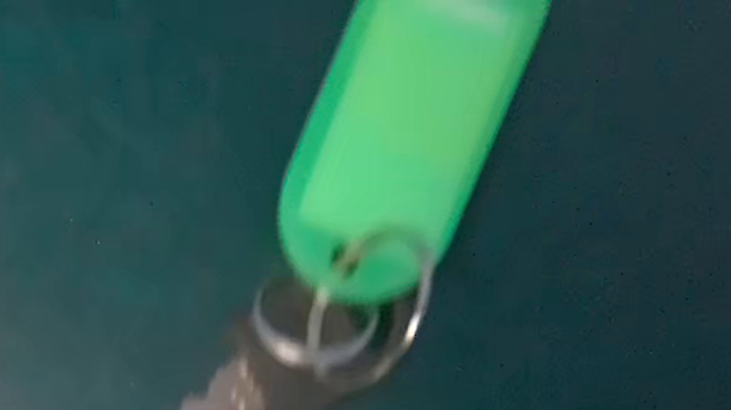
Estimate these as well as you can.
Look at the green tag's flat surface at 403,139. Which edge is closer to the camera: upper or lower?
The lower edge.
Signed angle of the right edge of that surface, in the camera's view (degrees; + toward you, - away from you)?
-21
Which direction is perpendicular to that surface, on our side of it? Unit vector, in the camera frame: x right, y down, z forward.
x=0.31, y=-0.35, z=-0.88
